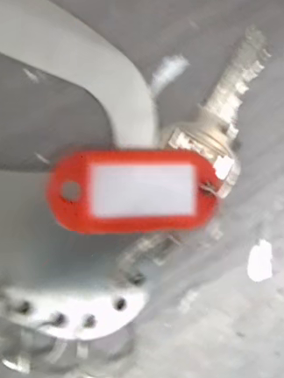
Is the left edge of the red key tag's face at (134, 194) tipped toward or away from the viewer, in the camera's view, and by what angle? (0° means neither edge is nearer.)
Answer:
Toward by 1 degree
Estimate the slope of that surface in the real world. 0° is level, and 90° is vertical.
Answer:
4 degrees
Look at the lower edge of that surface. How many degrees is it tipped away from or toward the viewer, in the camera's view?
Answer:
Away by 6 degrees
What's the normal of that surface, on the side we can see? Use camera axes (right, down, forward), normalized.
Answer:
[0.04, 0.10, -0.99]
